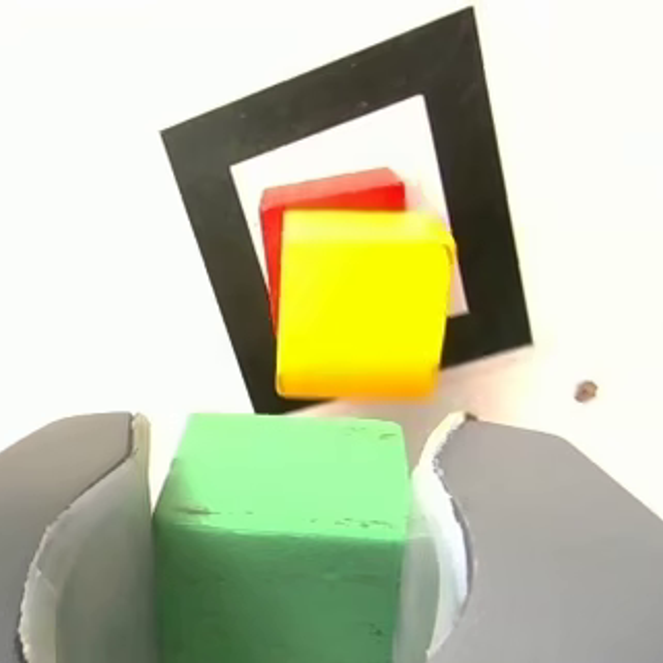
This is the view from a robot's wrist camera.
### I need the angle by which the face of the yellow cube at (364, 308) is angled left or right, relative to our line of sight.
Right by 5°

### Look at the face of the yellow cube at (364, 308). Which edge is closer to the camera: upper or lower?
The upper edge

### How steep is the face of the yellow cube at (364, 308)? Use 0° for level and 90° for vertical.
1°

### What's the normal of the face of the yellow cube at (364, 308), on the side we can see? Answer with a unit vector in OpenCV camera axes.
x=0.04, y=0.30, z=-0.95

